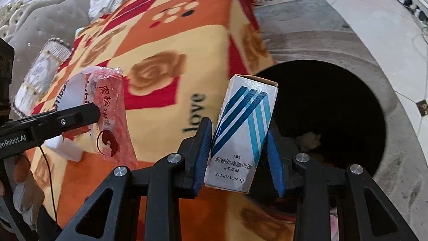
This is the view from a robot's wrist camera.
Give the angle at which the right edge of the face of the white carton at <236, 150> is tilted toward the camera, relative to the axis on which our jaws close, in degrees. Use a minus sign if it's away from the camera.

1

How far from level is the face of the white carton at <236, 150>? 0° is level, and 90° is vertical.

35 degrees

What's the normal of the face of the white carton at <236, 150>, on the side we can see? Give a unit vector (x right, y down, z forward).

x=-0.11, y=0.05, z=-0.99

